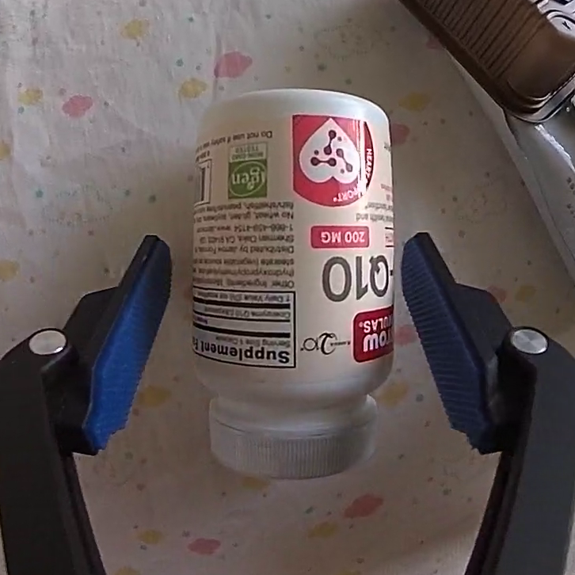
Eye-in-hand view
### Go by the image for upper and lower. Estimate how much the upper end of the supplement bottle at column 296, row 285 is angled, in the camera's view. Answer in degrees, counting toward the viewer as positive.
8

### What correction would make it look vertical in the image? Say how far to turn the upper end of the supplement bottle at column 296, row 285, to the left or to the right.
Turn it to the right by 1 degree.

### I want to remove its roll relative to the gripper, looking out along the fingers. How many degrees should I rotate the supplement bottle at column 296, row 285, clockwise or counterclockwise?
Turn it clockwise by 1 degree.

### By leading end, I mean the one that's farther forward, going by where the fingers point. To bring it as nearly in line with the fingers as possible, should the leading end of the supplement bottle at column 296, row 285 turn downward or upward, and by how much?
Turn it downward by 63 degrees.

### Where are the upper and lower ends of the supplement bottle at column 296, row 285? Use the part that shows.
column 292, row 89 and column 298, row 479

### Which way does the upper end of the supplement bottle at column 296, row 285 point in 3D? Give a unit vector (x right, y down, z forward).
[-0.02, -0.99, -0.13]

